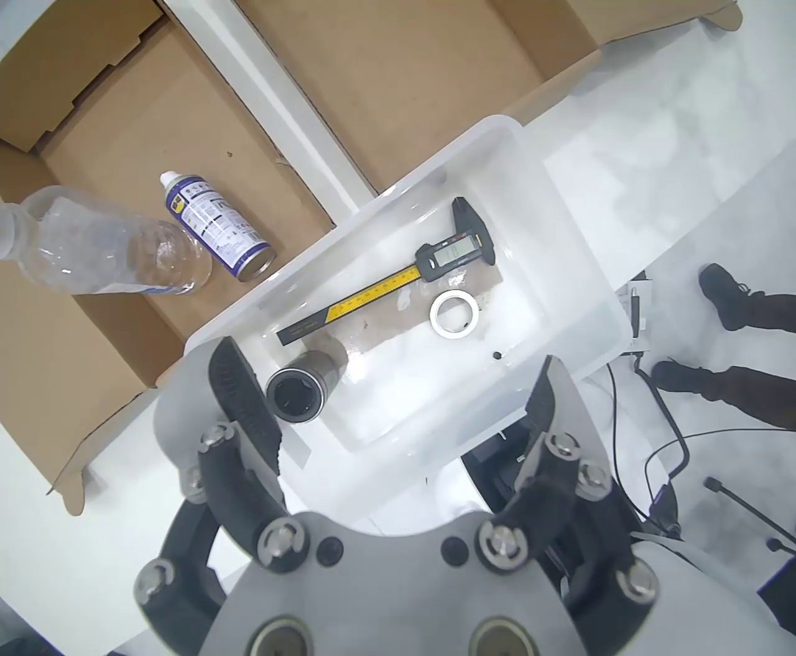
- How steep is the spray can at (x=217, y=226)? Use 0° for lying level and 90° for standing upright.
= 0°
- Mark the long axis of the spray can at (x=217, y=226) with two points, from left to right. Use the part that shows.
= (x=163, y=172) and (x=262, y=271)
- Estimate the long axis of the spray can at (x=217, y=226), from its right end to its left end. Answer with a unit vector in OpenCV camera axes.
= (-0.70, -0.71, -0.10)
